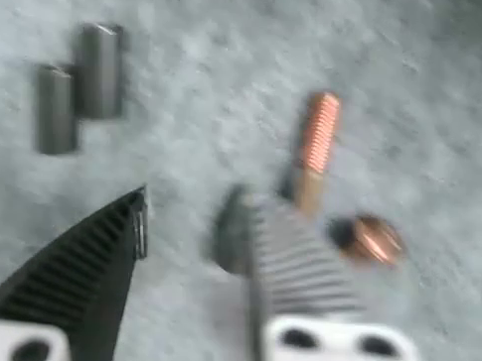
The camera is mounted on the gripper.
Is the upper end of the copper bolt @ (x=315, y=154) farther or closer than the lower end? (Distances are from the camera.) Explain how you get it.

Ends: upper (x=326, y=92); lower (x=304, y=216)
Axis, lower to upper (right, down, forward): x=0.12, y=-0.91, z=-0.40
Result: closer

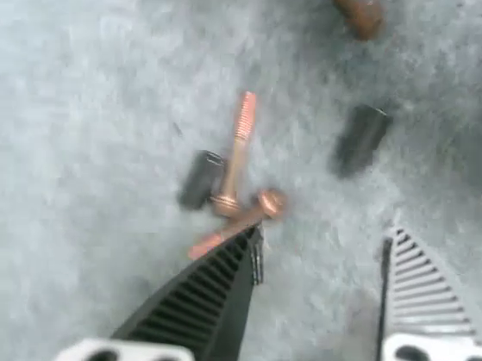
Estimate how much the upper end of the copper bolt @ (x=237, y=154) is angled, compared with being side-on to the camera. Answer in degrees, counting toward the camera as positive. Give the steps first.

Ends: upper (x=252, y=93); lower (x=222, y=215)
Axis, lower to upper (right, down, forward): x=0.24, y=-0.96, z=-0.17
Result: 6

